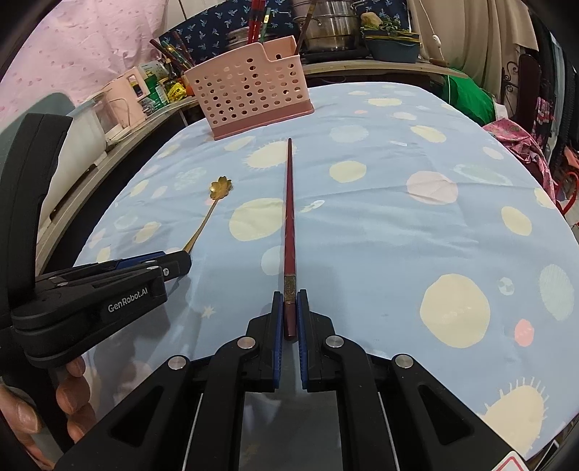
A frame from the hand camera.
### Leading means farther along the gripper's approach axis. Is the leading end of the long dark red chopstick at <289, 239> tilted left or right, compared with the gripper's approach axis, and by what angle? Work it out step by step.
Ends: upper <289, 138>; lower <290, 341>
Axis, lower to upper (right, down, forward): (0.00, -0.73, 0.68)
Fingers: (0.00, -0.22, 0.98)
Result: 1° left

